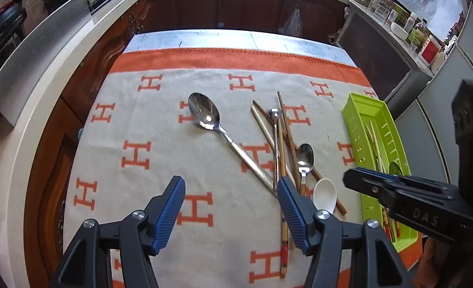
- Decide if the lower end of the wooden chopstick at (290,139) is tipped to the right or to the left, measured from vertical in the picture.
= to the right
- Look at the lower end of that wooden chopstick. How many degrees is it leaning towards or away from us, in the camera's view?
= 30 degrees towards us
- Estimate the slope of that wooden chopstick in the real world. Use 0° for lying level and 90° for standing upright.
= 1 degree
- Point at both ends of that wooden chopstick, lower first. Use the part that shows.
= (299,188) and (278,91)
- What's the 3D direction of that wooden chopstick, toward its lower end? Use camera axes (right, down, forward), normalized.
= [0.04, 0.88, -0.48]
